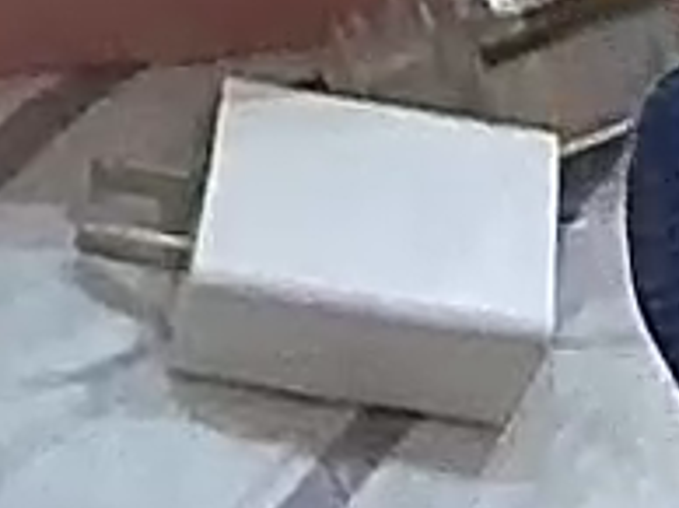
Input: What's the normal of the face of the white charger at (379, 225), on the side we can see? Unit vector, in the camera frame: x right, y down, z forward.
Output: [0.21, -0.62, -0.76]
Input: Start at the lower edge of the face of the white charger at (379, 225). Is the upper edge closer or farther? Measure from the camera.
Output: Farther
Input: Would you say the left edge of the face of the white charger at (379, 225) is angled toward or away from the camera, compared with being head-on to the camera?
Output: Toward
